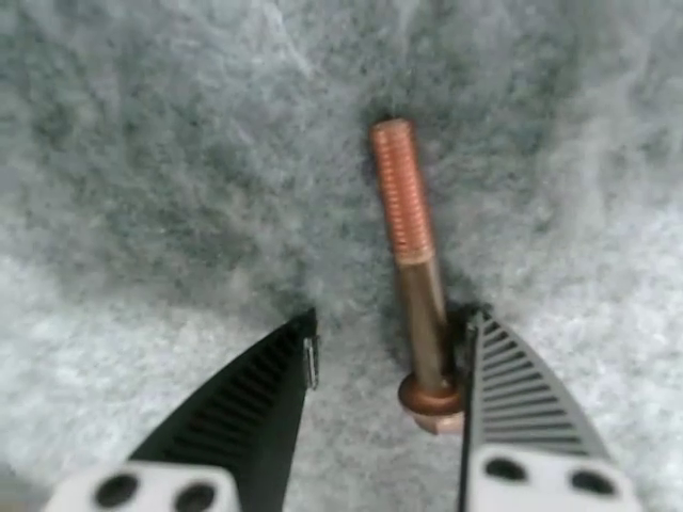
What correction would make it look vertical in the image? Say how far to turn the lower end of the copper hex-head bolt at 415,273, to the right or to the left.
Turn it left by 10 degrees
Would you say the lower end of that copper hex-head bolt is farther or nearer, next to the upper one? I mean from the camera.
Farther
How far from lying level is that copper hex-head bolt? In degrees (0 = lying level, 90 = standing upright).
6 degrees
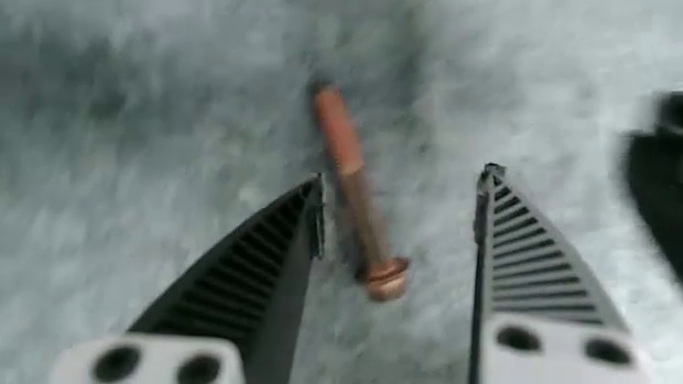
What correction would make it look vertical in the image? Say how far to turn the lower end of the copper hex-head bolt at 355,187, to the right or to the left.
Turn it left by 18 degrees
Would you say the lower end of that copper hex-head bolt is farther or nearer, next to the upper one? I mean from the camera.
Farther
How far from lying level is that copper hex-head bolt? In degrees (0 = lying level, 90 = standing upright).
1 degree
